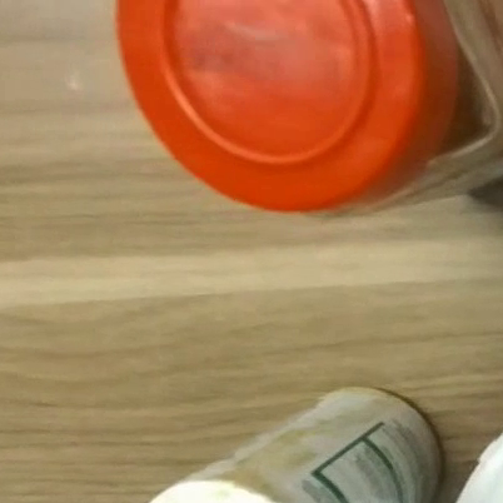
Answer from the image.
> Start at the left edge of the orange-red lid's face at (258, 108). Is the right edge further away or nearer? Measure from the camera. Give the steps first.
Normal (right, down, forward): (-0.49, 0.13, -0.86)
Result: nearer
